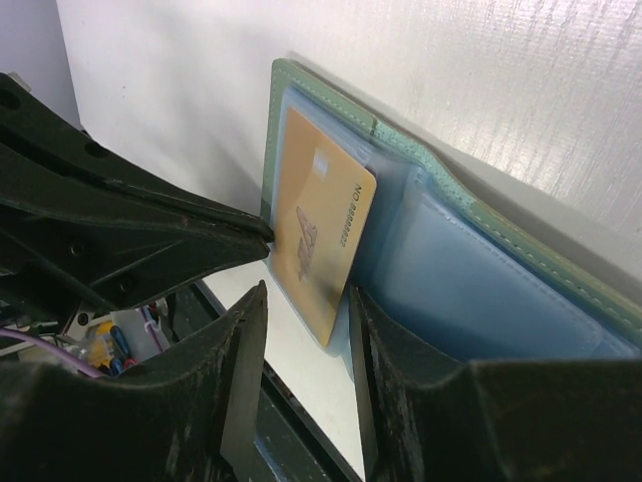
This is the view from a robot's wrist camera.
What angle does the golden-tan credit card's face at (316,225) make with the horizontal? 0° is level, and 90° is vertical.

3°

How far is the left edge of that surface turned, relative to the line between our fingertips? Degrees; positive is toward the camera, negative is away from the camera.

-54

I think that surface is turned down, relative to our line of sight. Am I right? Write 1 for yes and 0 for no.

1

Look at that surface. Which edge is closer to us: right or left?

right

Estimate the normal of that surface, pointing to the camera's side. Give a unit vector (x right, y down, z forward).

x=-0.81, y=0.23, z=-0.54

